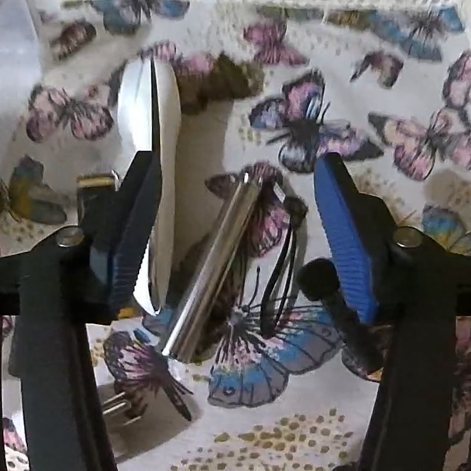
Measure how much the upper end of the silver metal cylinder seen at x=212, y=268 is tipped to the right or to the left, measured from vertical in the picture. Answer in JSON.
{"direction": "right", "degrees": 24}
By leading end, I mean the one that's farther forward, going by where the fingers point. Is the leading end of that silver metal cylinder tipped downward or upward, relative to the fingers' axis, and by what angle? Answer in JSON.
{"direction": "up", "degrees": 26}
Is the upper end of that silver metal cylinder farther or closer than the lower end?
Farther.
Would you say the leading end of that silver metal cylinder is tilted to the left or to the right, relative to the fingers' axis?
Right.
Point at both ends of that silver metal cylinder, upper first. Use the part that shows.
x=252, y=174 and x=171, y=359
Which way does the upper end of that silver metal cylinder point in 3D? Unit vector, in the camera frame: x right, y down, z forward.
x=0.34, y=-0.85, z=0.40
